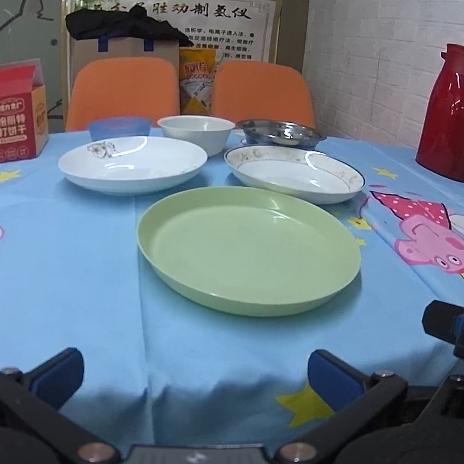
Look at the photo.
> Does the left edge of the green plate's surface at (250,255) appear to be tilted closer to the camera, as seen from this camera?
Yes
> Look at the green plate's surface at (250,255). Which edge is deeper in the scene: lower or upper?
Upper
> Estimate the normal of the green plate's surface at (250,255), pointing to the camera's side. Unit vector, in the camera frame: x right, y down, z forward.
x=0.08, y=-0.86, z=-0.50
